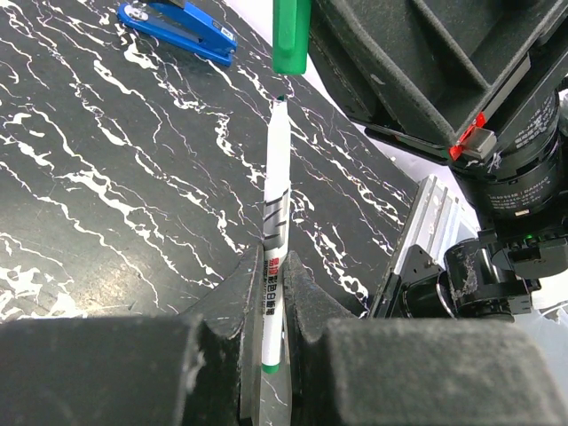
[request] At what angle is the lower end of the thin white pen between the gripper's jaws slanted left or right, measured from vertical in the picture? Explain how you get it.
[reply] Ends: lower (270, 373); upper (281, 97)
Result: Left by 2°
